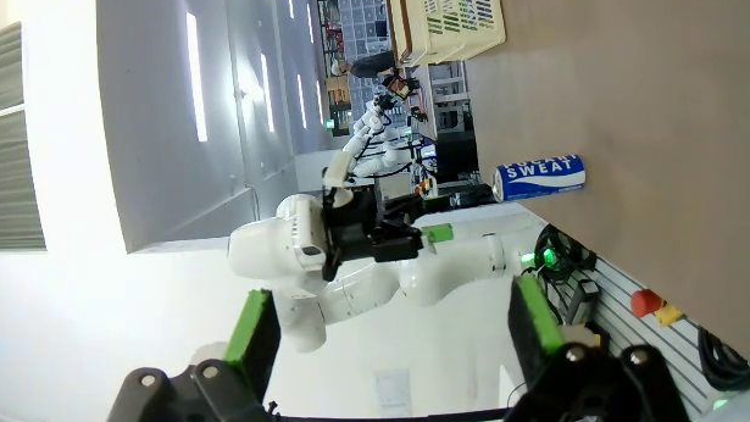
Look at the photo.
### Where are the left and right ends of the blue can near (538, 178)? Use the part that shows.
(492, 187) and (584, 169)

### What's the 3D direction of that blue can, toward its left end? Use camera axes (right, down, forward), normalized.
[-0.98, 0.16, 0.15]

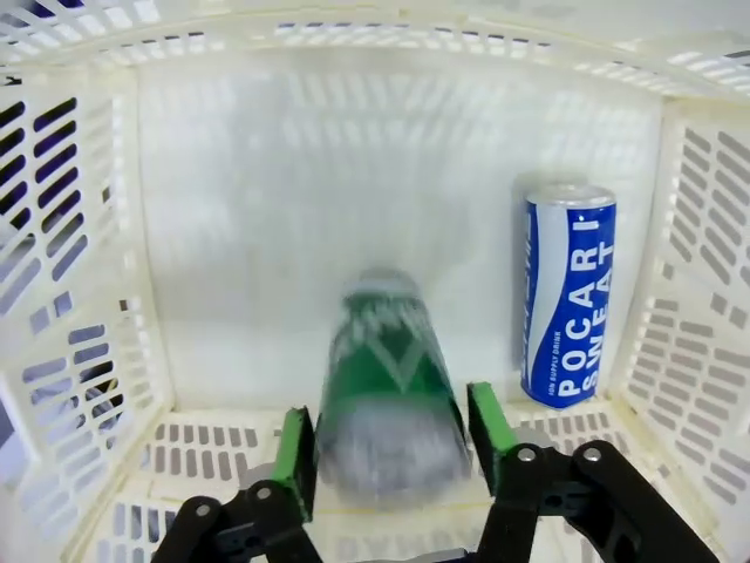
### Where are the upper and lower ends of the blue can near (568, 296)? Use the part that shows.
(569, 185) and (557, 408)

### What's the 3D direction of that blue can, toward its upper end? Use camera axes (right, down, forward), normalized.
[-0.15, -0.91, -0.39]

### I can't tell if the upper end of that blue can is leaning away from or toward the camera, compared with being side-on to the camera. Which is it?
Toward the camera.

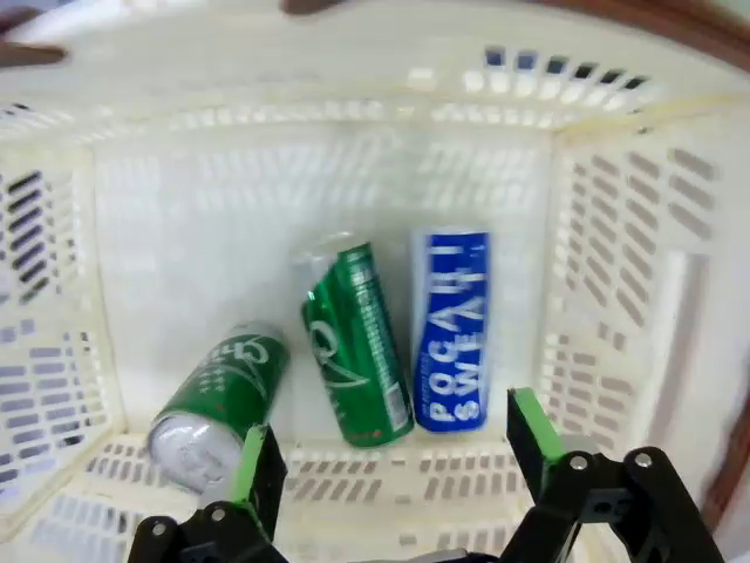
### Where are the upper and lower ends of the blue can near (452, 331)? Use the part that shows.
(453, 230) and (449, 432)

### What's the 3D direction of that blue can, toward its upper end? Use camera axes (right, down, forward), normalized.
[-0.03, -0.99, -0.16]

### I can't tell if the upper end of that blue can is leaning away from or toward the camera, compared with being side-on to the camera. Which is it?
Toward the camera.

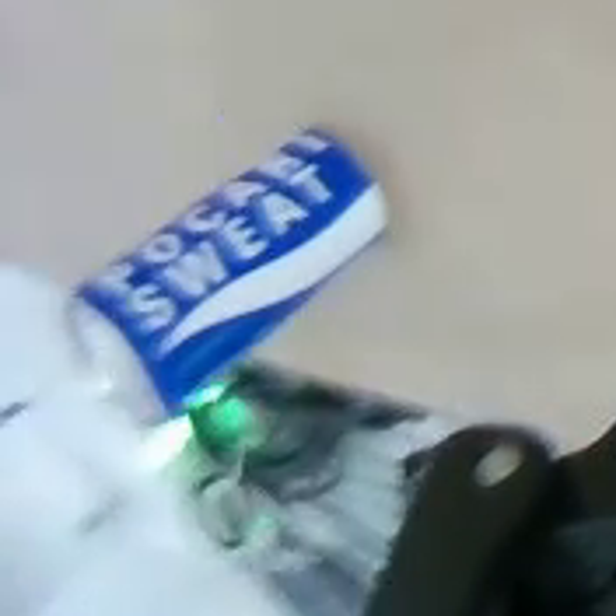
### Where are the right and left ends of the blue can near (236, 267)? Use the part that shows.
(362, 165) and (113, 369)

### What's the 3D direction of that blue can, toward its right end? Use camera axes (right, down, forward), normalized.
[0.69, -0.59, 0.42]

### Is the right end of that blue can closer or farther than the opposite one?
Farther.

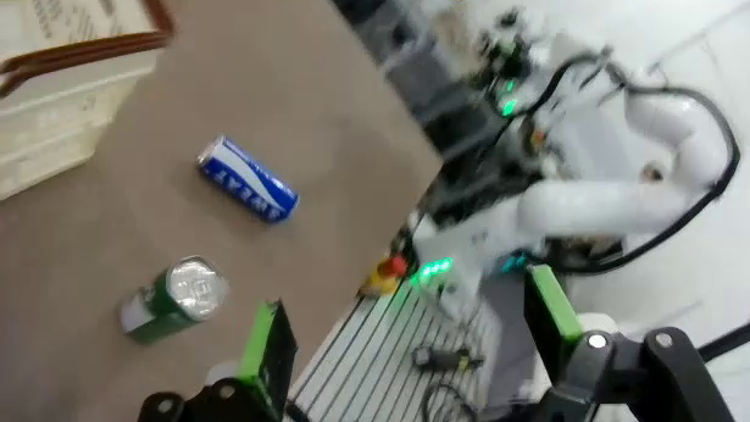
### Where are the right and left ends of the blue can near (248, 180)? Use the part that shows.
(291, 213) and (206, 146)

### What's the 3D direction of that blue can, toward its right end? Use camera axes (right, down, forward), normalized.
[0.61, 0.53, 0.59]

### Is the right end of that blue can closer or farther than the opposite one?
Farther.

